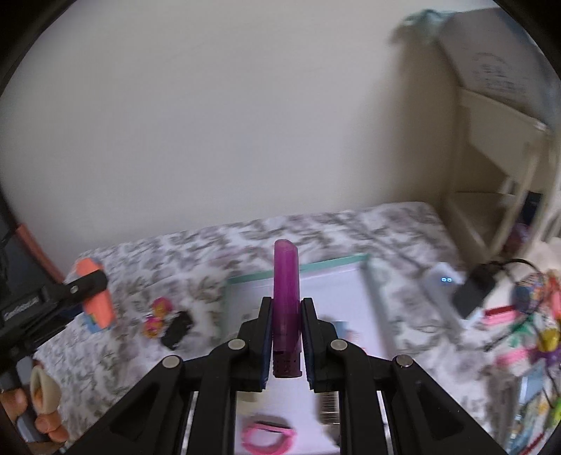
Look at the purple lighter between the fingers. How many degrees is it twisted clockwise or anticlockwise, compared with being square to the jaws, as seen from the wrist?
1° clockwise

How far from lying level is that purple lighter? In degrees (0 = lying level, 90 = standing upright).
16°

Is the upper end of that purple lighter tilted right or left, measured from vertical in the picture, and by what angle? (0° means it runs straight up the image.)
0°

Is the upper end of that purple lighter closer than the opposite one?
no

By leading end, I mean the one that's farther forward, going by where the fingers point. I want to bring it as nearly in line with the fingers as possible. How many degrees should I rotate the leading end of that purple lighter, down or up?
turn it 48° down

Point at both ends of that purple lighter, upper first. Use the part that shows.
(x=287, y=239) and (x=286, y=377)

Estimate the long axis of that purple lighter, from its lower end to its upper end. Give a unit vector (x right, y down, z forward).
x=0.02, y=-0.84, z=0.54

